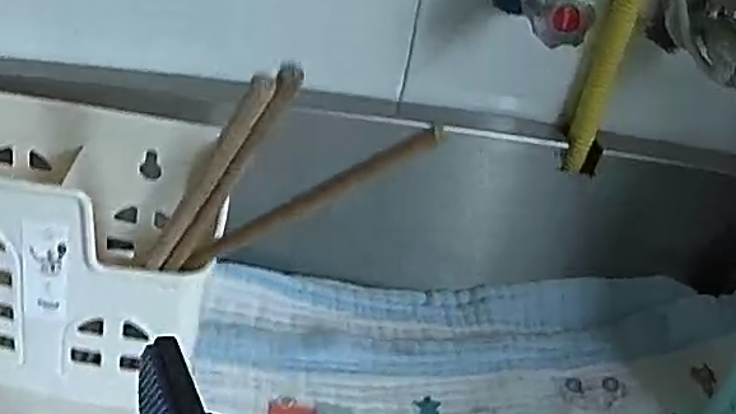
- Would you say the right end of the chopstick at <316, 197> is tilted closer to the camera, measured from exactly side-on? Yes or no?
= Yes
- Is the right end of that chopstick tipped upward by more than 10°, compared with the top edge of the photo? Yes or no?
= Yes
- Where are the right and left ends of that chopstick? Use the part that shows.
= <442, 128> and <186, 263>
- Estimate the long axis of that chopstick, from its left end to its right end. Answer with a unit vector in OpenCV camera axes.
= [0.72, -0.34, -0.61]
